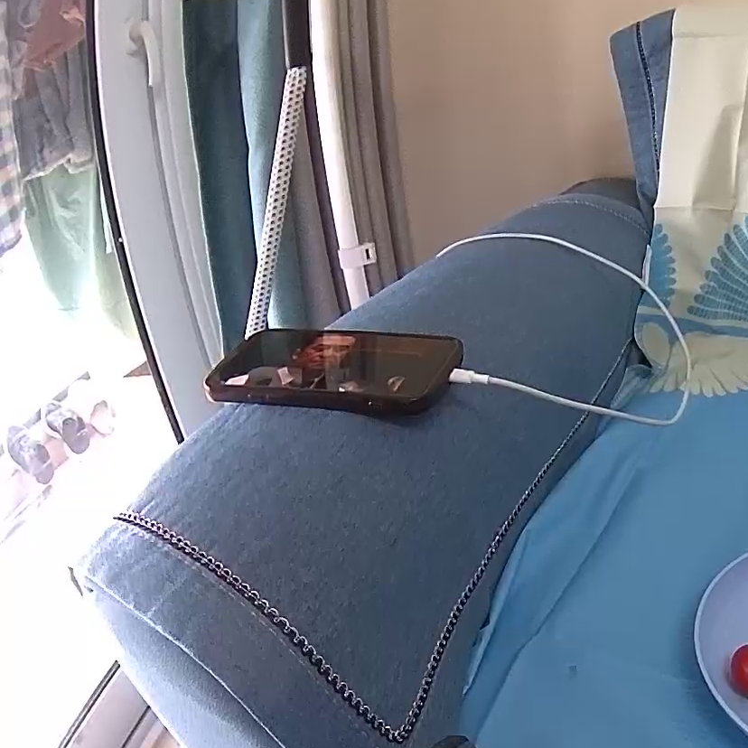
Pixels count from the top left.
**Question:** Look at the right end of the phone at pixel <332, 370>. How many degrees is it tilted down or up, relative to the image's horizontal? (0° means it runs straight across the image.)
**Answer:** 2 degrees down

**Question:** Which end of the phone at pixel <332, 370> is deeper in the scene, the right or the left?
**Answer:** Left

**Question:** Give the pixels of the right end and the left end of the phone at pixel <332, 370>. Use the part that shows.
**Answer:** <460, 377> and <206, 369>

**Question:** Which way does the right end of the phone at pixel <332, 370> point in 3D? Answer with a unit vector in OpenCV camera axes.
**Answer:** x=0.93, y=0.07, z=-0.35

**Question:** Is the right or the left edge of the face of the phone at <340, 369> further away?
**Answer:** Left

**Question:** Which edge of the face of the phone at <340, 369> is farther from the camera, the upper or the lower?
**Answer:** Upper

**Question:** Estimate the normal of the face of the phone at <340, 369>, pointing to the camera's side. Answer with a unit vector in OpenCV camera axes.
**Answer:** x=-0.12, y=-0.86, z=-0.50

